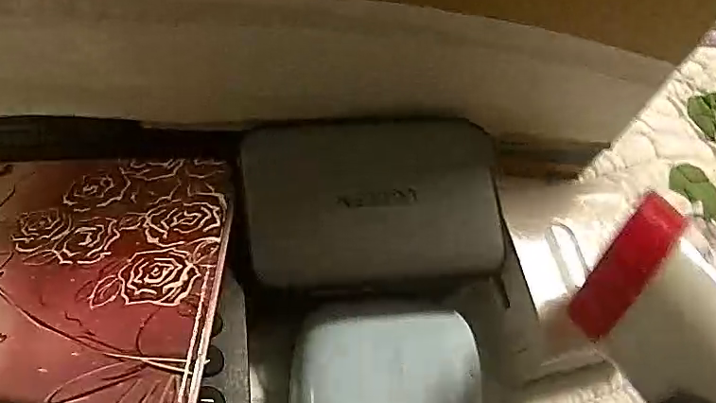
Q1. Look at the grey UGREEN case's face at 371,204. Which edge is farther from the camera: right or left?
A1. the right edge

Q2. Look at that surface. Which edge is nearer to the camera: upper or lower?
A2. the lower edge

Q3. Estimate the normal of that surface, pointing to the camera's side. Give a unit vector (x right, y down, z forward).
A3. [0.21, -0.26, -0.94]

